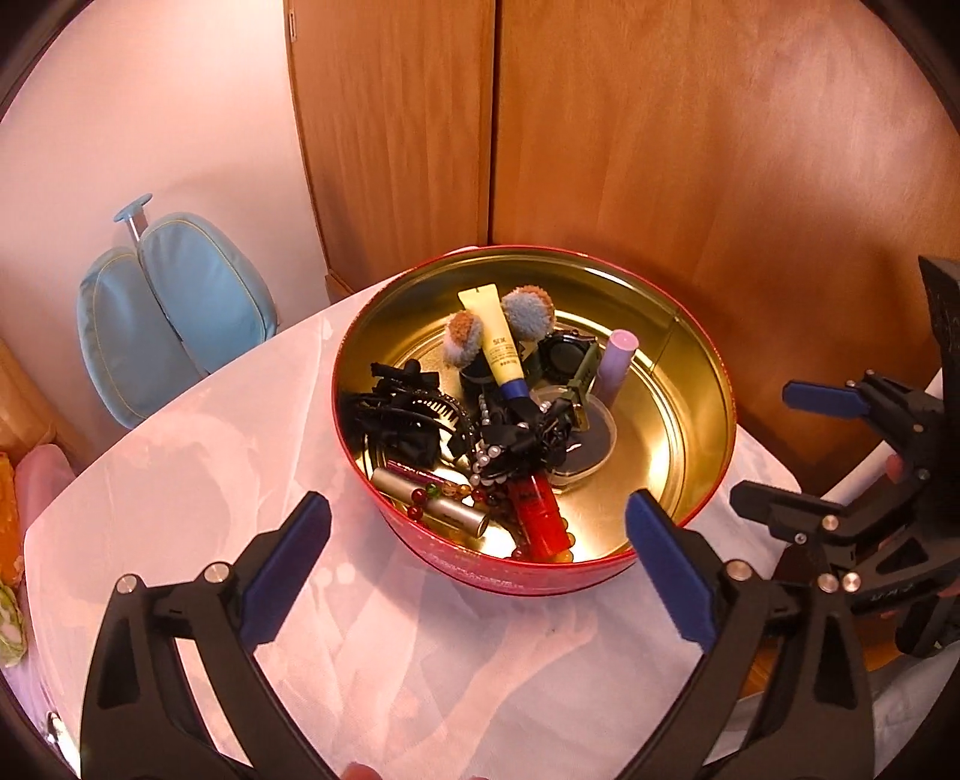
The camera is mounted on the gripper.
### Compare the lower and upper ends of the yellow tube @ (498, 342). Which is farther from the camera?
Upper.

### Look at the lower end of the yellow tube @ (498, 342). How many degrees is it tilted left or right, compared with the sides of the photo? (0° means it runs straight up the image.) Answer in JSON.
{"direction": "right", "degrees": 16}

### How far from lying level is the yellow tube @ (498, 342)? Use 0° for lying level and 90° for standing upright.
19 degrees.

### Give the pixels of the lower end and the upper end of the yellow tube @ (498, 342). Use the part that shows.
(514, 400) and (480, 284)

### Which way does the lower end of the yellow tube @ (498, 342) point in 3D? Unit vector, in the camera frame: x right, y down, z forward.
(0.23, 0.92, -0.32)

